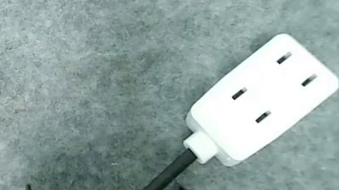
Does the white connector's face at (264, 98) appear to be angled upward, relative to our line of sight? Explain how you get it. Normal (right, down, forward): x=0.04, y=-0.34, z=-0.94
Result: Yes.
